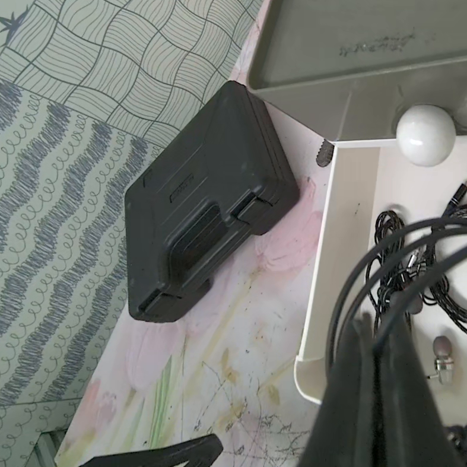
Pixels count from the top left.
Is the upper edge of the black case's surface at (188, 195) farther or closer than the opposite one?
Farther
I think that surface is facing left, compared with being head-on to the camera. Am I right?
Yes
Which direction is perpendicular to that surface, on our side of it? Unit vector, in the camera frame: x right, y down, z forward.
(-0.75, -0.22, -0.62)
